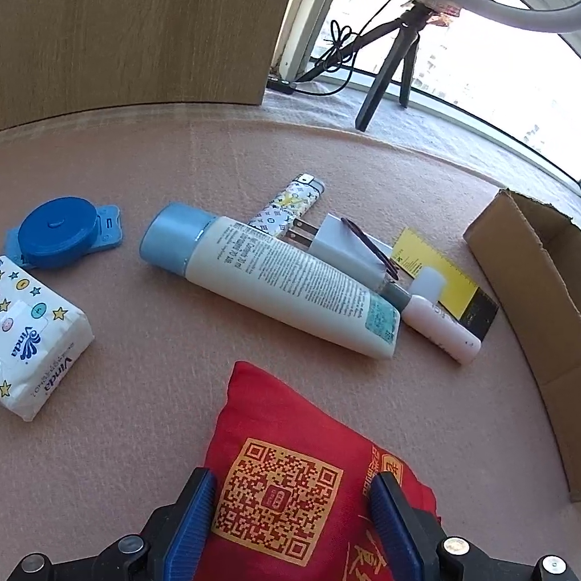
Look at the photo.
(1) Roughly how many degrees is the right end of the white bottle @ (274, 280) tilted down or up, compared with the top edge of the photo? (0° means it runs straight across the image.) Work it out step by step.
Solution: Ends: right (398, 342); left (147, 226)
Result: 25 degrees down
